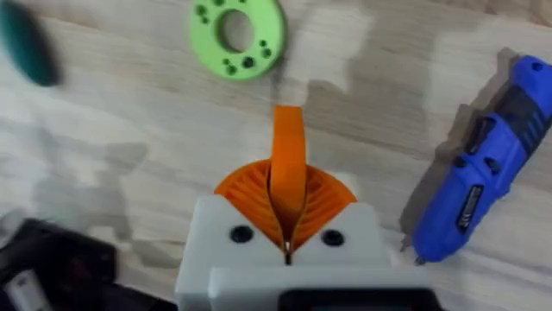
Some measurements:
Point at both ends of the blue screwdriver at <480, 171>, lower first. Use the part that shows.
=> <422, 267> and <549, 61>
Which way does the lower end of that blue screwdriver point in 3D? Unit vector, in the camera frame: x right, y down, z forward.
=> [-0.31, 0.88, 0.35]
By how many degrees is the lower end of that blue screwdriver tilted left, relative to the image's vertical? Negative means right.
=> 32
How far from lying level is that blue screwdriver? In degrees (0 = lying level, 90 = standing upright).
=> 5 deg.
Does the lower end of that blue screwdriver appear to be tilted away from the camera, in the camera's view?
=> Yep.
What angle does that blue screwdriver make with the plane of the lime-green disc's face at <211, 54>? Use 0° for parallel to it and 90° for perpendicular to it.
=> 6 deg.
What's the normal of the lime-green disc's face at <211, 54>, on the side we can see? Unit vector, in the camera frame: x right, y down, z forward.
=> [-0.20, 0.40, -0.89]
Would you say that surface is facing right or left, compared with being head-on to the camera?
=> Left.
